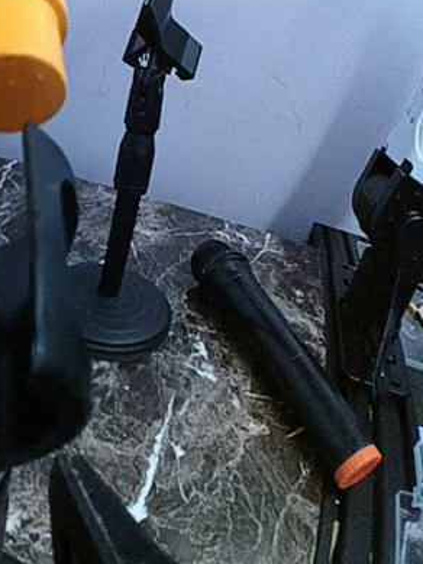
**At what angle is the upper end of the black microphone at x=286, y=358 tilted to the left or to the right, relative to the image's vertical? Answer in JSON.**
{"direction": "left", "degrees": 34}

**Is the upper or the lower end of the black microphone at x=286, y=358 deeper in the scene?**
upper

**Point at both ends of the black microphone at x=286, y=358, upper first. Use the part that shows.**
x=203, y=244 and x=361, y=480

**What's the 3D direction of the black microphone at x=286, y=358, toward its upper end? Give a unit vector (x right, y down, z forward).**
(-0.45, -0.61, 0.66)

